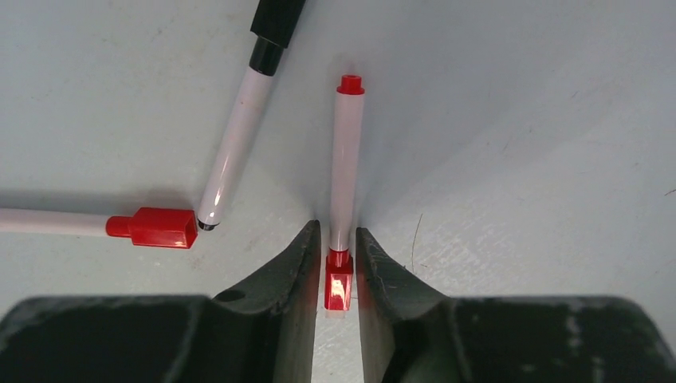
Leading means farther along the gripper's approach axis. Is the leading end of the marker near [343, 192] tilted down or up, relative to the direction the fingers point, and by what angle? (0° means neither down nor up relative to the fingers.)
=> up by 68 degrees
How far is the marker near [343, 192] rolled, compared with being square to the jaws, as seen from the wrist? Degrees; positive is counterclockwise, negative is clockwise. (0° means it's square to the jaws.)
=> -3
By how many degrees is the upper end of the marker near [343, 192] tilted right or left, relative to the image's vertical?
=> right by 3 degrees
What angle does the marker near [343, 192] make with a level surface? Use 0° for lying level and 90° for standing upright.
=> 2 degrees
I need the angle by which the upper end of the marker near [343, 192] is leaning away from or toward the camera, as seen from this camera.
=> toward by 32 degrees
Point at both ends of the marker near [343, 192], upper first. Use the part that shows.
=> [350, 75] and [336, 310]
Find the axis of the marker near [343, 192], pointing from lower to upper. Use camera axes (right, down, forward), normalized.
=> x=0.05, y=-0.88, z=-0.48
